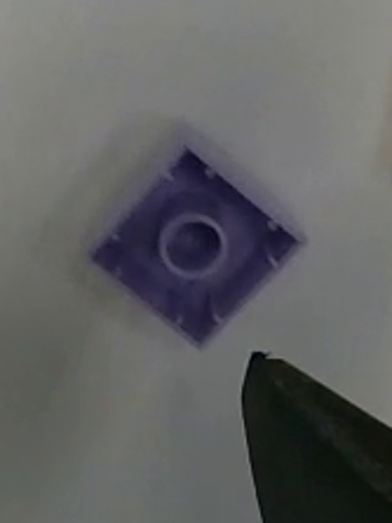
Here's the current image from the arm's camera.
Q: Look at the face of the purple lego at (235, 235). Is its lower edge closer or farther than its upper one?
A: farther
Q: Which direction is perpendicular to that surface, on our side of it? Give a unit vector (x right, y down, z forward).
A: x=0.01, y=0.31, z=-0.95
